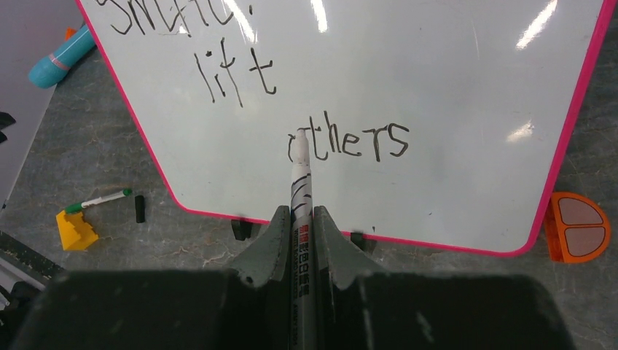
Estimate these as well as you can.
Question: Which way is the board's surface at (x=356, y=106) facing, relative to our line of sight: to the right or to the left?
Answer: left

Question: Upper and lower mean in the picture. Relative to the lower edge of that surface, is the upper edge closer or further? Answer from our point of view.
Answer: closer

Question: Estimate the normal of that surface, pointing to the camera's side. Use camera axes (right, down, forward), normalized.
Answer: (-0.35, 0.56, -0.75)

